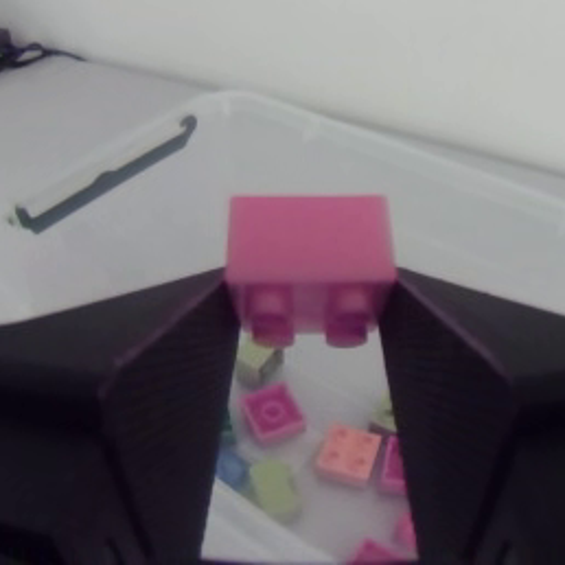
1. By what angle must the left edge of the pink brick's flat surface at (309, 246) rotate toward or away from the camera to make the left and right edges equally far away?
0°
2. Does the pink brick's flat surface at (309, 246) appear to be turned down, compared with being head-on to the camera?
no
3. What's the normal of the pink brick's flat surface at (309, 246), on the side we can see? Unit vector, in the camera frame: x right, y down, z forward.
x=-0.06, y=-0.34, z=-0.94
